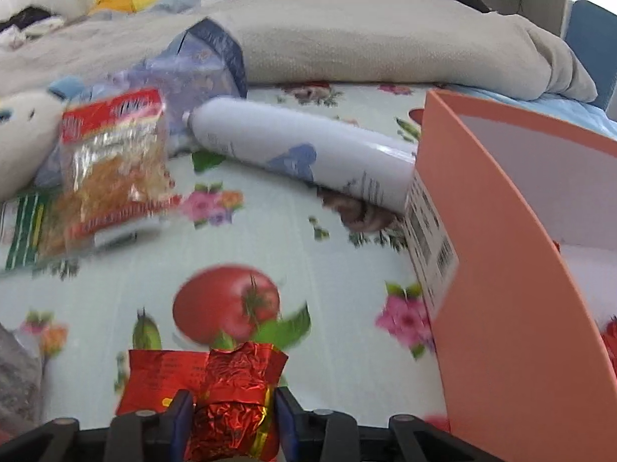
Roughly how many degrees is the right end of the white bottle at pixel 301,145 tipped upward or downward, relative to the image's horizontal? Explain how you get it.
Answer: Ends: right 412,184; left 187,117
Result: 16° down
